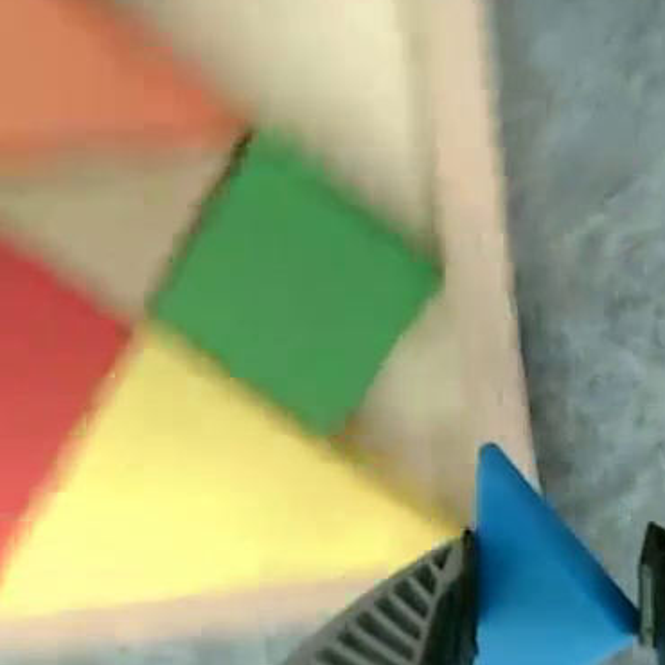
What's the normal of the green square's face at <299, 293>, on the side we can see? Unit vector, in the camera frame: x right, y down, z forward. (-0.22, 0.33, -0.92)
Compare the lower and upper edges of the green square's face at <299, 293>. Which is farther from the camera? the lower edge
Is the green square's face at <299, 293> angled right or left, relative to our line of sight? left
